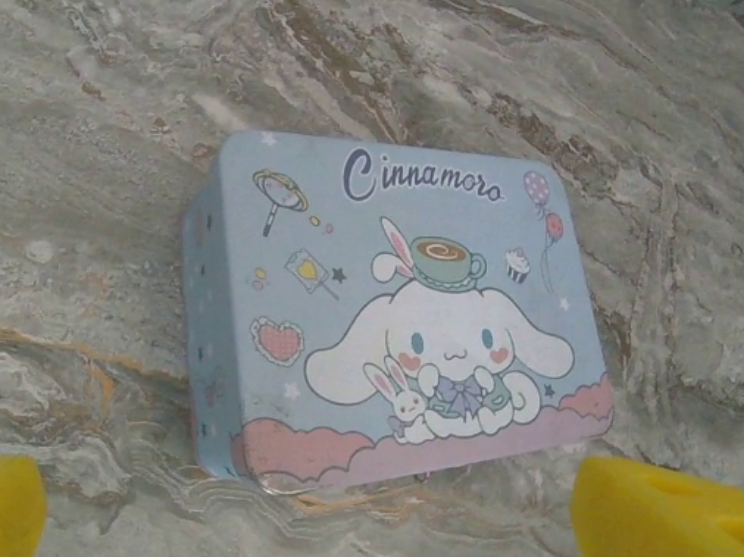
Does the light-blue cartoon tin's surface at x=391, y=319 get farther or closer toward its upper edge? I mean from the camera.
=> Farther.
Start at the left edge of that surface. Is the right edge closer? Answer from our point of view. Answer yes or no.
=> No.
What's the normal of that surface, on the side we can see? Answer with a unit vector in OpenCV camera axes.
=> [0.53, -0.23, -0.81]
